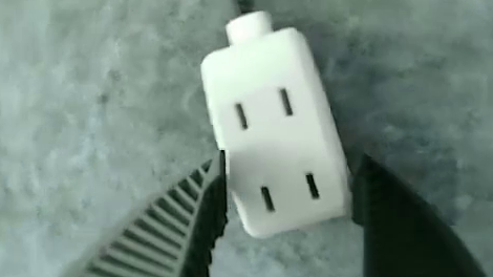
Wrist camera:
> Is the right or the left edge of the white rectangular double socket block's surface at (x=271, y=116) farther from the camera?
left
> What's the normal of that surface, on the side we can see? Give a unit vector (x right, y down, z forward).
[-0.31, -0.03, -0.95]
